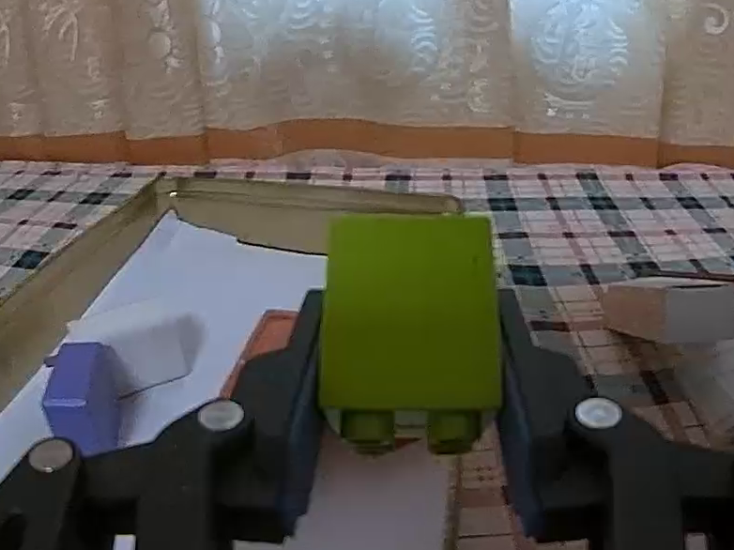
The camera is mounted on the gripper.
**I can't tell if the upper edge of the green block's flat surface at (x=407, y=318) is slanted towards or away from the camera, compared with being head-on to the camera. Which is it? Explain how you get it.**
Normal (right, down, forward): x=-0.10, y=-0.36, z=-0.93
Result: away from the camera

